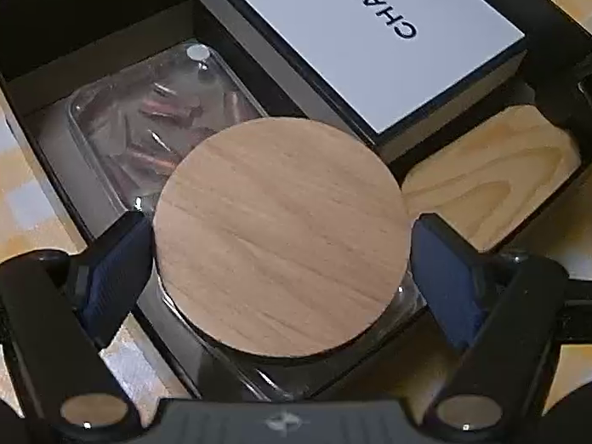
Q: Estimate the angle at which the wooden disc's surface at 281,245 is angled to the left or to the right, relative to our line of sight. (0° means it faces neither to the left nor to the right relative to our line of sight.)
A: 3° to the left.
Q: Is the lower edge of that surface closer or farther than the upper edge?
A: Closer.
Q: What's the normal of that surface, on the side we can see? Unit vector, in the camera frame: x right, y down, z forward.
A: (-0.03, -0.32, -0.95)
